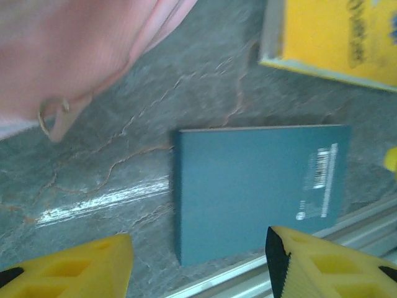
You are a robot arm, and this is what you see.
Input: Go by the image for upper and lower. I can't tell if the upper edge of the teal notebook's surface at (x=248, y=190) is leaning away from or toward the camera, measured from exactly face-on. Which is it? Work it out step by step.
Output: Normal (right, down, forward): x=0.36, y=0.20, z=-0.91
Result: Toward
